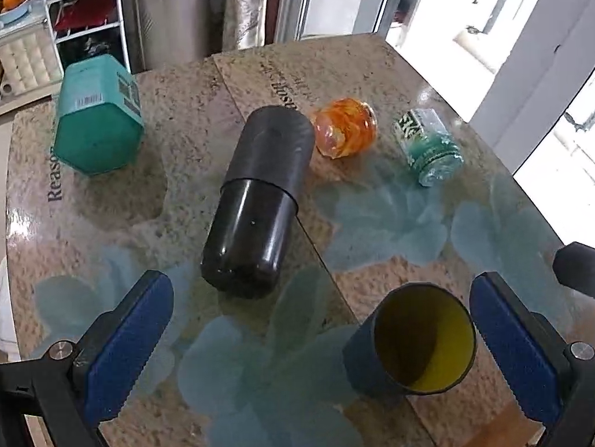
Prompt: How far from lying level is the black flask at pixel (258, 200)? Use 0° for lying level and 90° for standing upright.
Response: 7°

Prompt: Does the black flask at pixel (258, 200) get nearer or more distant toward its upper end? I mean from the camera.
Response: more distant

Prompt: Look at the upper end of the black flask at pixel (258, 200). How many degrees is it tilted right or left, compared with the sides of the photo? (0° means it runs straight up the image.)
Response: right by 14°

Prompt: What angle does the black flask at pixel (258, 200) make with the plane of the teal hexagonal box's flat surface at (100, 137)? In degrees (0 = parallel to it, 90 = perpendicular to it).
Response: 56°

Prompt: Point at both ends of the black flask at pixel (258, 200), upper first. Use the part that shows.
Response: (282, 106) and (236, 296)

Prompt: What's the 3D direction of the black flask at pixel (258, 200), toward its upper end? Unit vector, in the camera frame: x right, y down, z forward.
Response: x=0.17, y=-0.91, z=0.38

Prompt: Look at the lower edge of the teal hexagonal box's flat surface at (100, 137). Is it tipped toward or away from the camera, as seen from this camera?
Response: away

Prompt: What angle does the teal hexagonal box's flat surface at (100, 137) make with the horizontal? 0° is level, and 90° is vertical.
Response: 89°

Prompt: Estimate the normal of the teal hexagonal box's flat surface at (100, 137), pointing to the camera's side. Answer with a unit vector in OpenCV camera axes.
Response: x=0.41, y=0.82, z=-0.41

